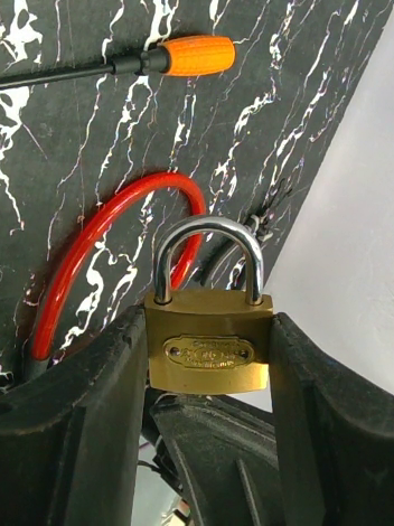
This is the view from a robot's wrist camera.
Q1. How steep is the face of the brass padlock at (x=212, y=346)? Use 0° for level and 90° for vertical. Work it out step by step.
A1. Normal (right, down, forward): [-0.01, 0.29, -0.96]
Up: [0.74, 0.49, -0.45]
Result: 55°

